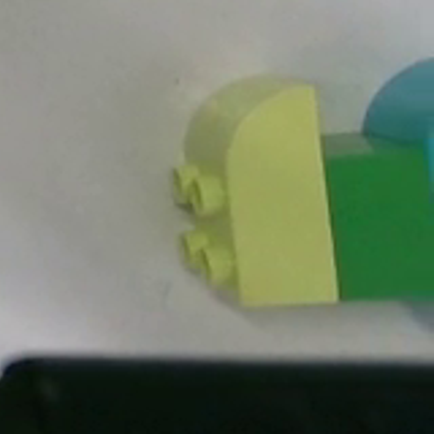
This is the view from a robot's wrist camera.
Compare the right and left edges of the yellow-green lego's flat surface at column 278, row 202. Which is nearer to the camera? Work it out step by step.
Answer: Normal (right, down, forward): (0.25, 0.17, -0.95)
Result: The left edge
